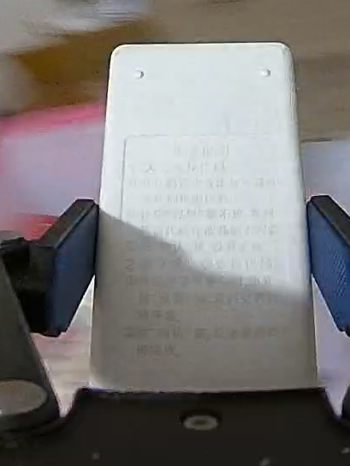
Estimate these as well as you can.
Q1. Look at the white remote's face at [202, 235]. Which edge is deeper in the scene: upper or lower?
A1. Upper.

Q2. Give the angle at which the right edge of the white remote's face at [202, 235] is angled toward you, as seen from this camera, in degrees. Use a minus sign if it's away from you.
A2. 3

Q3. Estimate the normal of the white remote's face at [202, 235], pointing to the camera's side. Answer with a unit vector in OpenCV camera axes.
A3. x=-0.08, y=-0.27, z=-0.96

